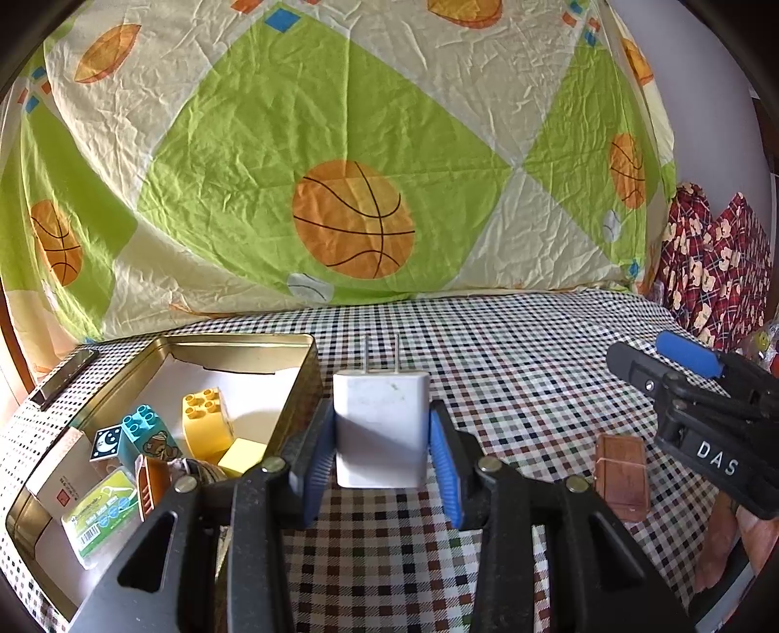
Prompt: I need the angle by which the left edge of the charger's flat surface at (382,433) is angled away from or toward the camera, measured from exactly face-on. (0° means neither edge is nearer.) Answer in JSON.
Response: {"direction": "away", "degrees": 2}

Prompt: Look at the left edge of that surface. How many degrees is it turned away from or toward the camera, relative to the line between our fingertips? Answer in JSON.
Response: {"direction": "away", "degrees": 3}

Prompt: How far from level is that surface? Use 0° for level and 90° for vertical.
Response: 63°.

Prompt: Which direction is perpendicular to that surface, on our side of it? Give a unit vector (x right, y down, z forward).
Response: [-0.01, -0.03, -1.00]

